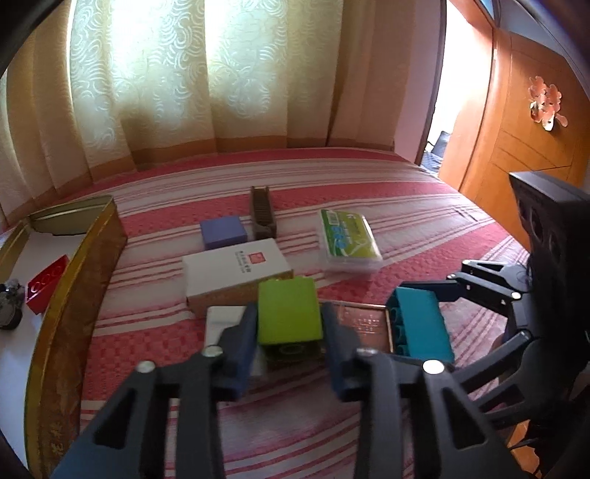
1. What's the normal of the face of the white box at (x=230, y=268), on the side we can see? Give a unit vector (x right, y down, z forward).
[0.11, -0.75, -0.65]
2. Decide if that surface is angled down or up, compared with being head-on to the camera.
Up
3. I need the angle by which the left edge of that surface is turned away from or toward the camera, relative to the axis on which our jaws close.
5 degrees toward
